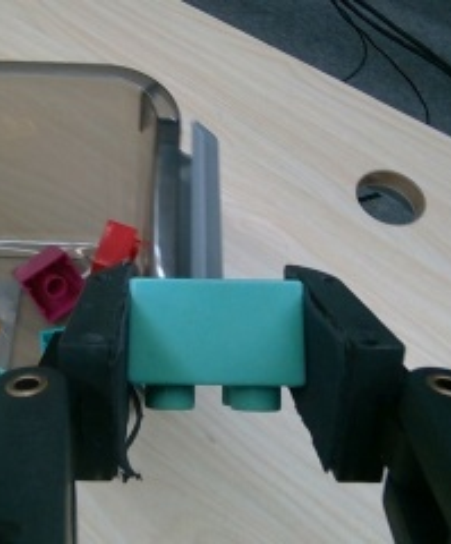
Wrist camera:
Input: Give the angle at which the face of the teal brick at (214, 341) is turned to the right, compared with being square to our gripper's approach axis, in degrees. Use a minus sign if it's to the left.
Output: -3
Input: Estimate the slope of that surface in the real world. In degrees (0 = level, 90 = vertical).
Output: 17 degrees
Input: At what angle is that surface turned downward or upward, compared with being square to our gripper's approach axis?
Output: Upward by 30 degrees
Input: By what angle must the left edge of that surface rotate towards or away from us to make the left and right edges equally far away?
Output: Turn it away from us by 3 degrees
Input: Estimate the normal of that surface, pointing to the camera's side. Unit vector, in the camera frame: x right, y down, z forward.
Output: x=0.08, y=-0.21, z=-0.97
